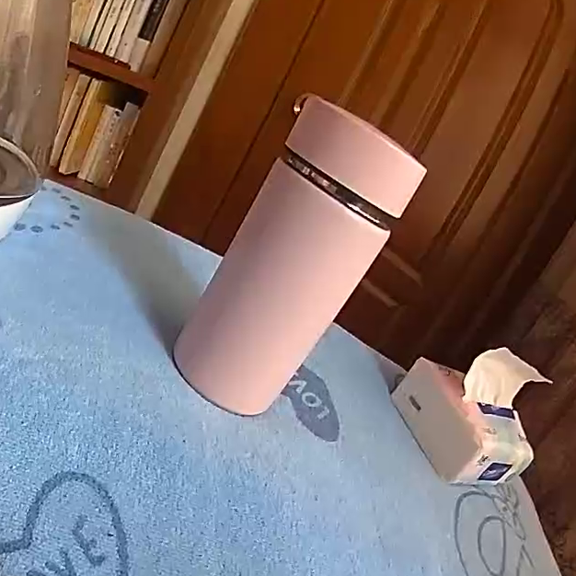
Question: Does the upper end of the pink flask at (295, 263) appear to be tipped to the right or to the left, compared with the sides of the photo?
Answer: To the right

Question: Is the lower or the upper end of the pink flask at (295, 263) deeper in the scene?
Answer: The lower end

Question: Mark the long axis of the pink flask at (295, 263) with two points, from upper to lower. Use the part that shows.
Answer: (374, 127) and (207, 398)

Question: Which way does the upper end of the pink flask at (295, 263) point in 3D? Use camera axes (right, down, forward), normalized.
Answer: (0.53, -0.79, -0.30)

